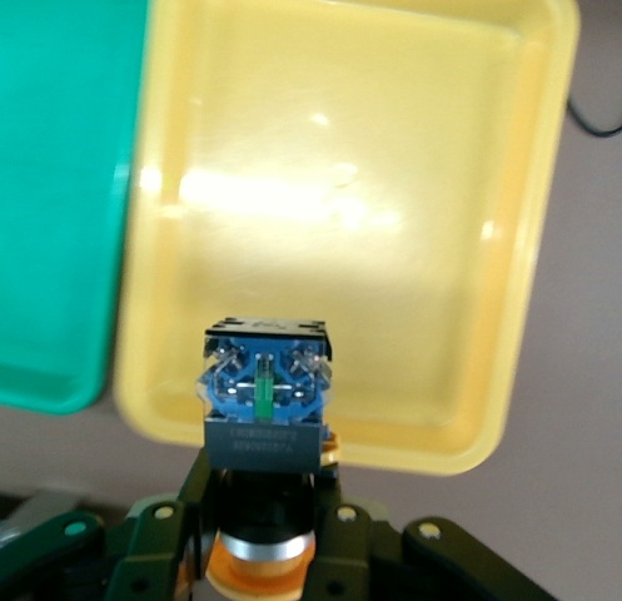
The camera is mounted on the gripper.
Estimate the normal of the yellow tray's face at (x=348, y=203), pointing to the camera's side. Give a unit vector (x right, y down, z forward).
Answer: [0.03, 0.12, -0.99]
